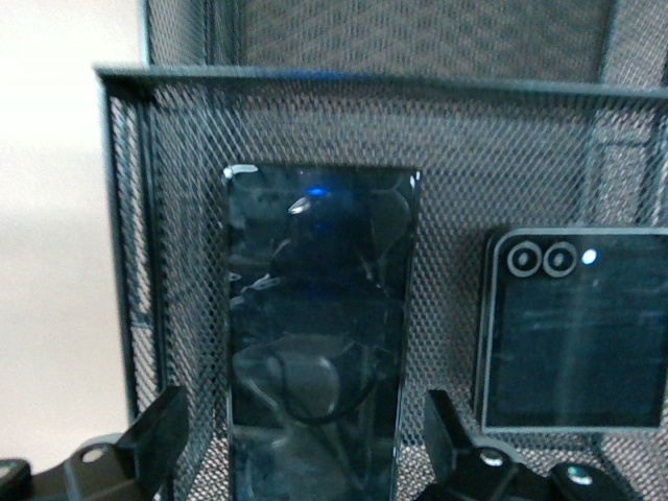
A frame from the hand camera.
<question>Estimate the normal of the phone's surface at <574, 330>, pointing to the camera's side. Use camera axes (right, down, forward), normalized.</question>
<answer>[-0.05, 0.17, -0.98]</answer>
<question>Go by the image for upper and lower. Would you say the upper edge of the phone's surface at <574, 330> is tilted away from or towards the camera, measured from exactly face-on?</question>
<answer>towards</answer>
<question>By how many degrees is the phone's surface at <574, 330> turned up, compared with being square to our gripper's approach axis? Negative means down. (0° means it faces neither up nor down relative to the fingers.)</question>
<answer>-4</answer>
